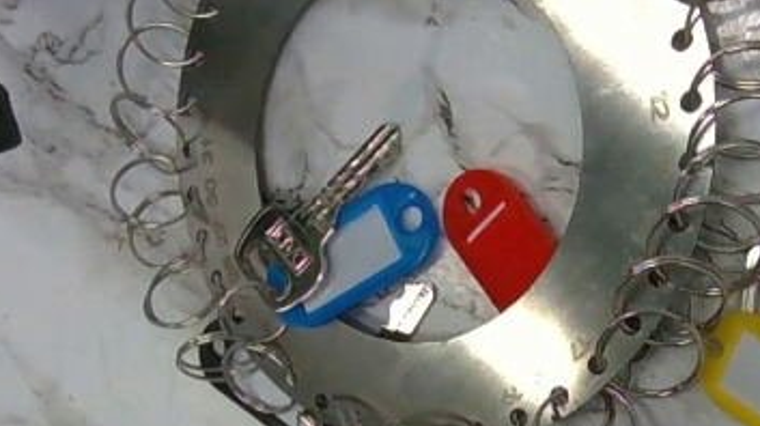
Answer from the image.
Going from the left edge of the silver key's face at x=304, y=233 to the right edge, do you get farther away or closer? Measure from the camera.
Closer.
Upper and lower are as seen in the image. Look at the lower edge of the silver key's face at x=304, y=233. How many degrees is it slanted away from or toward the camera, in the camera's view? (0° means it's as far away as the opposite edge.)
8° toward.
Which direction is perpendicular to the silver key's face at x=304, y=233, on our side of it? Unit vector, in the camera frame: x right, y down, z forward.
[-0.50, -0.13, -0.86]
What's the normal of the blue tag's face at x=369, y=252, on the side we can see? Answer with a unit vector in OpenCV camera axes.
[-0.52, -0.11, -0.85]
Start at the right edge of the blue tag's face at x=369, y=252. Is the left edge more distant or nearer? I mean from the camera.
More distant.
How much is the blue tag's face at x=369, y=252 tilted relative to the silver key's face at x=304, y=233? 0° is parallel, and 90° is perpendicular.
2°.
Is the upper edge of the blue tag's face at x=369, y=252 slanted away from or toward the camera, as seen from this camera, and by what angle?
4° away.
